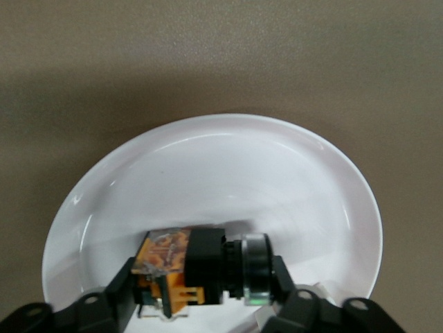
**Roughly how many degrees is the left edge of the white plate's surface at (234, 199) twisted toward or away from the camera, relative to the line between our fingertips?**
Toward by 7°

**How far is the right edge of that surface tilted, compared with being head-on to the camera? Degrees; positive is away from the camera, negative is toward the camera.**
11

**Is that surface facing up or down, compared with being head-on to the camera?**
Down

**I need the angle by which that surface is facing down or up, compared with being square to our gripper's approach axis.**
Down by 15°

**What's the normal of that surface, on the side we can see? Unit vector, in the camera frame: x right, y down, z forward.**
[0.12, 0.36, -0.93]

